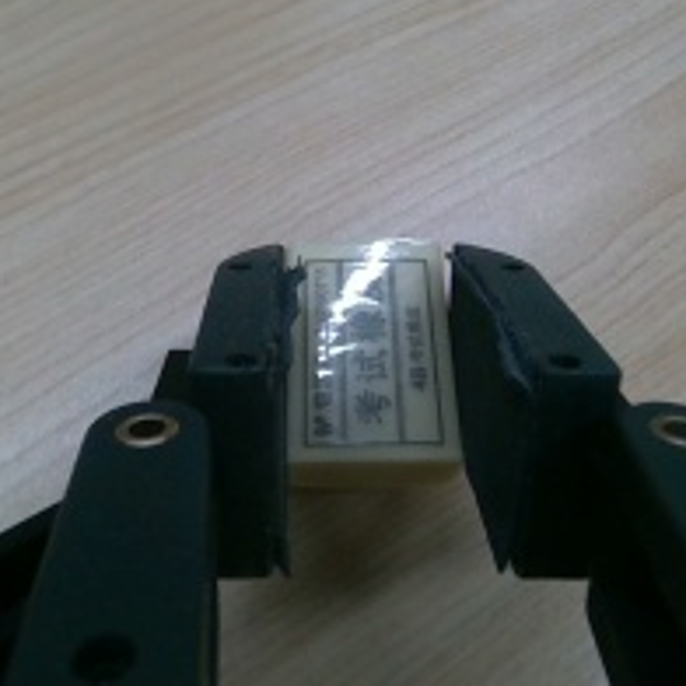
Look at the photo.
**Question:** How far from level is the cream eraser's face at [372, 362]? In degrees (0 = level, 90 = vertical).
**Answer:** 4 degrees

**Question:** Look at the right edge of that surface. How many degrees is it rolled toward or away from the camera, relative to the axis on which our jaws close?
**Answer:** 0 degrees

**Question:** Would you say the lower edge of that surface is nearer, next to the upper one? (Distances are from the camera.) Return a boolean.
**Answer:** True

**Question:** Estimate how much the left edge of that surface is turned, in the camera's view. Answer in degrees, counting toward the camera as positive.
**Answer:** 5

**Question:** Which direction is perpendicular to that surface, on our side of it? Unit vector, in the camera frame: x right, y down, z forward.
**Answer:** x=0.05, y=-0.51, z=-0.86

